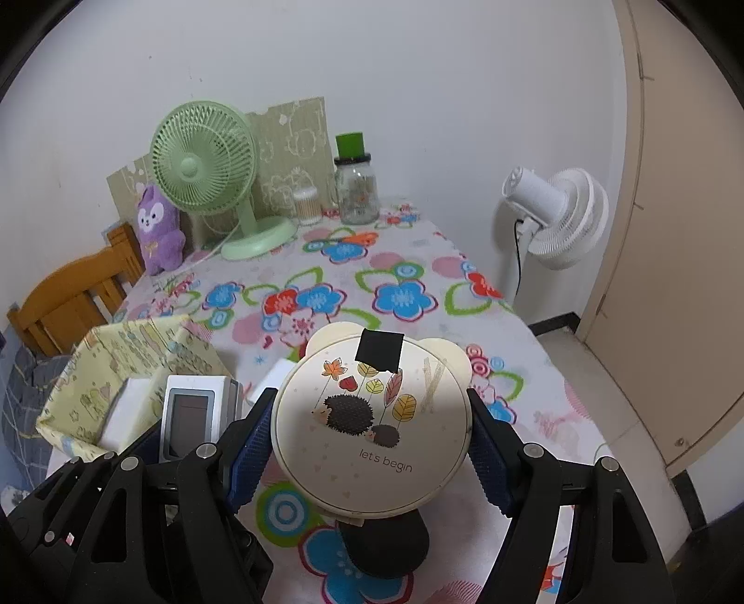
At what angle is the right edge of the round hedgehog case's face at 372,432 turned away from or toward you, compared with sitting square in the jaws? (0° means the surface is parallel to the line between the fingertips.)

5° toward

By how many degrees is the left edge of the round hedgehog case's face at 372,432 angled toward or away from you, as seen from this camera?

5° away

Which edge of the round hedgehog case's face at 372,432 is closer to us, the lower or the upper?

lower

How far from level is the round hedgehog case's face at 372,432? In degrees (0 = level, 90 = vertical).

9°

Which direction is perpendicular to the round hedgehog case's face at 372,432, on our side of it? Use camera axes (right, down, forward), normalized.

x=-0.08, y=-0.68, z=-0.73

